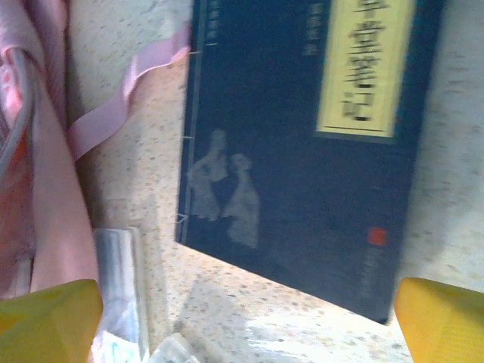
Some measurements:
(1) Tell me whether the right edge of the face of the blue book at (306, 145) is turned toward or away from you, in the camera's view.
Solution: Toward me.
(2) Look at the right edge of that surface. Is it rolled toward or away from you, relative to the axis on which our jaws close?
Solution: Toward me.
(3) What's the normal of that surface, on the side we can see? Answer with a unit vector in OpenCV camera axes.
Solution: [-0.59, 0.07, -0.80]
